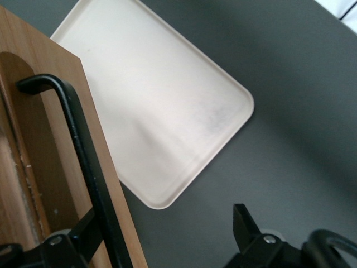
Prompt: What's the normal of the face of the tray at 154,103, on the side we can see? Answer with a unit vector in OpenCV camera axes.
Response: (-0.13, 0.02, -0.99)

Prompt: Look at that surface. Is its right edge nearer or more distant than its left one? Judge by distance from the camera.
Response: Nearer.

